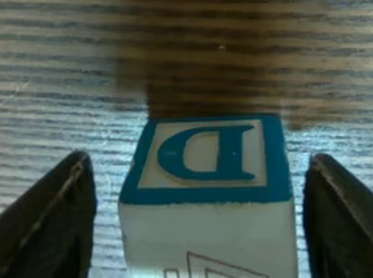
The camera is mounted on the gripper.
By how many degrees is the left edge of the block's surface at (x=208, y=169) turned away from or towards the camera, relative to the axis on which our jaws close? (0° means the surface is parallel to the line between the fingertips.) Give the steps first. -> Normal (right, down, forward): [-0.10, -0.86, -0.49]
Line between the fingertips: [1.00, 0.01, -0.02]
Result: Away by 5°
